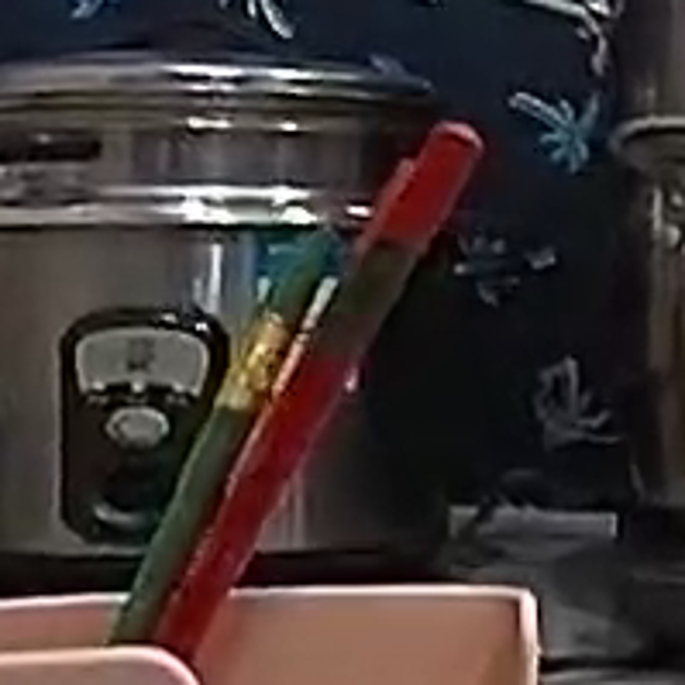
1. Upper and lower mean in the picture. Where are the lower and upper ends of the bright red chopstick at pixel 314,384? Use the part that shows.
170,654 and 466,122
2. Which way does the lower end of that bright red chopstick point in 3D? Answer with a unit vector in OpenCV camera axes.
(-0.45, 0.89, -0.02)
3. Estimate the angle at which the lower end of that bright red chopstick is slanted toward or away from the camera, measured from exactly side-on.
0°
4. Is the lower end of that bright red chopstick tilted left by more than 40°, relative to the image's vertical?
Nope
